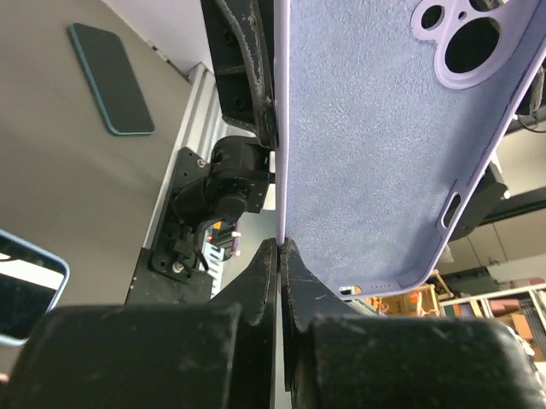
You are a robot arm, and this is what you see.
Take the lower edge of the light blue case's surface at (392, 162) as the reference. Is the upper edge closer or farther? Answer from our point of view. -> Closer
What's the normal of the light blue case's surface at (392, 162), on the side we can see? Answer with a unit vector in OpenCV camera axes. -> (0.06, 0.64, -0.77)
